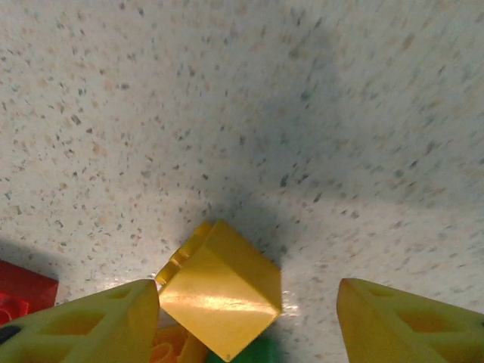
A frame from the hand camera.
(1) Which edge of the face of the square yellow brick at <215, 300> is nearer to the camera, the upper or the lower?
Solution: Upper
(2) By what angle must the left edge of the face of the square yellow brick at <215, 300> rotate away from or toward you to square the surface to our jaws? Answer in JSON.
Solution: {"turn": "toward", "degrees": 6}
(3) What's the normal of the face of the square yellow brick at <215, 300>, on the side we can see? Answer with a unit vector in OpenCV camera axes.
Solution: x=-0.11, y=0.16, z=-0.98
